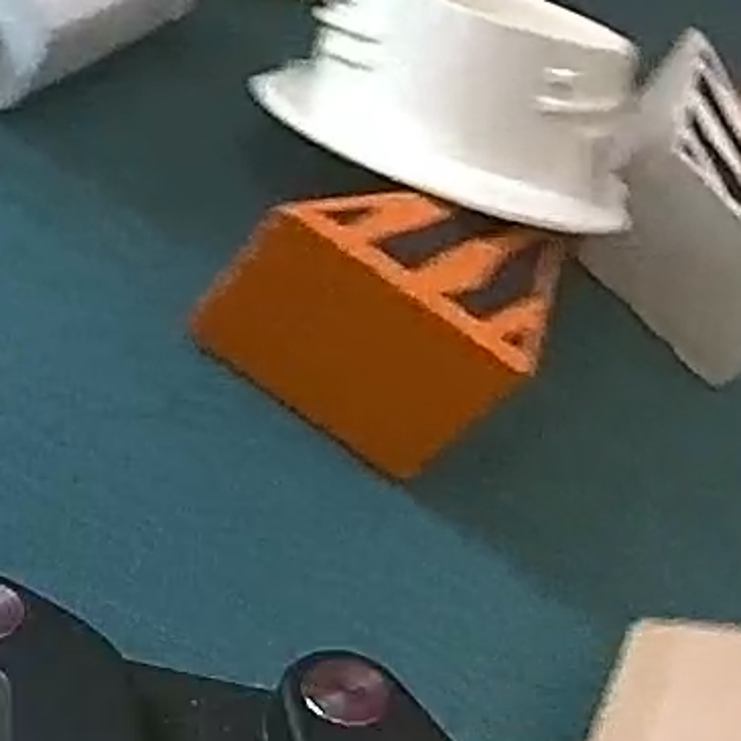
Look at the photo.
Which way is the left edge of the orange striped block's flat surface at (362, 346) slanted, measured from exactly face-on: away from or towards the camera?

away

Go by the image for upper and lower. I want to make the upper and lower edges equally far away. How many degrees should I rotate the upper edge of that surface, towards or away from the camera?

turn it away from the camera by 44 deg

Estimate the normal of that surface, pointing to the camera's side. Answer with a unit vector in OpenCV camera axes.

(-0.26, 0.69, -0.68)

